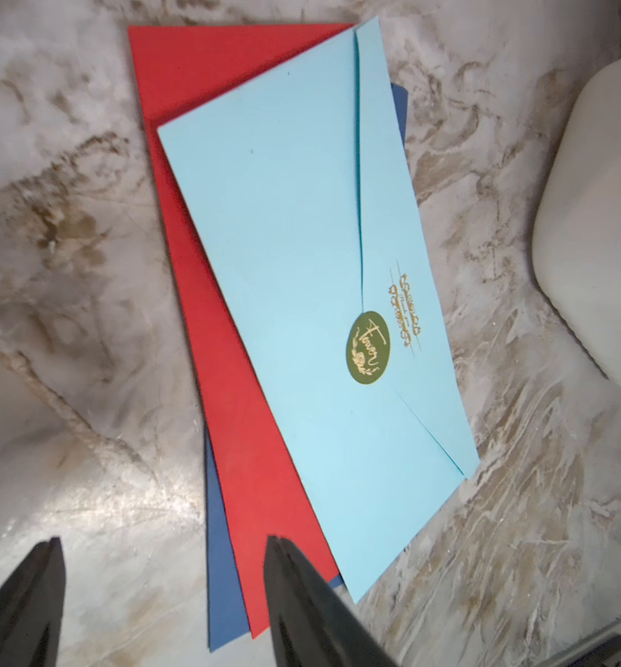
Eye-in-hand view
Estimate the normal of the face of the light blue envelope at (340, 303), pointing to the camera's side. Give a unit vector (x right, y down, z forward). [0.72, 0.09, -0.69]
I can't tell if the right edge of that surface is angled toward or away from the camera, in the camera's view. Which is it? Away
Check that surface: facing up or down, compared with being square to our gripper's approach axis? Up
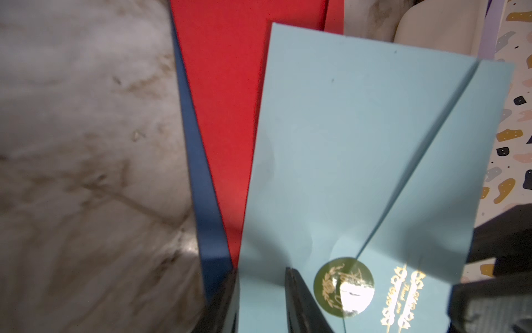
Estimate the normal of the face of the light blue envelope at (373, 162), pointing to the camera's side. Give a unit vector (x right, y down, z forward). [-0.05, 0.10, -0.99]
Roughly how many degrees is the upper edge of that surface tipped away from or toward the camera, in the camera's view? 6° toward
